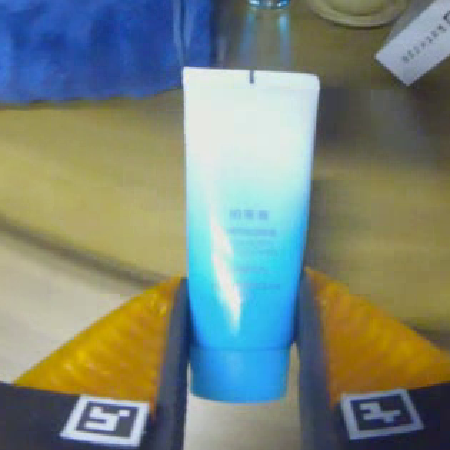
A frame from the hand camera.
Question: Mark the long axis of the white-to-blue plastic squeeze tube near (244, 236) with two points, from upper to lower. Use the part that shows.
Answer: (252, 69) and (237, 402)

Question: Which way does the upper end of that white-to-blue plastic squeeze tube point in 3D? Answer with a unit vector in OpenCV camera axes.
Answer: (0.03, -0.96, -0.28)

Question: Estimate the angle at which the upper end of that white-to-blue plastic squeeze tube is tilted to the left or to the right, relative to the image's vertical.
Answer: Right by 3°.

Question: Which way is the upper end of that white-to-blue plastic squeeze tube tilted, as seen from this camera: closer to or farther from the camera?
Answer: Closer.

